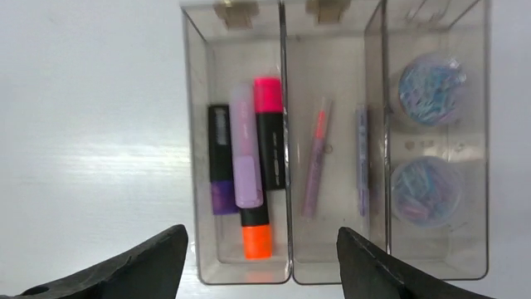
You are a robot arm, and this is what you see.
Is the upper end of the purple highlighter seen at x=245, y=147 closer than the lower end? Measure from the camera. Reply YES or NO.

NO

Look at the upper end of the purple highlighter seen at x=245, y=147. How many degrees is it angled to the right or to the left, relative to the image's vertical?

Left by 4 deg.

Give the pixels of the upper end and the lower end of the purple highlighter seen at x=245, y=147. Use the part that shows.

x=240, y=83 and x=249, y=208

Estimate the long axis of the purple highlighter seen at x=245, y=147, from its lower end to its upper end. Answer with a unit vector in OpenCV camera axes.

[-0.08, -0.97, 0.24]

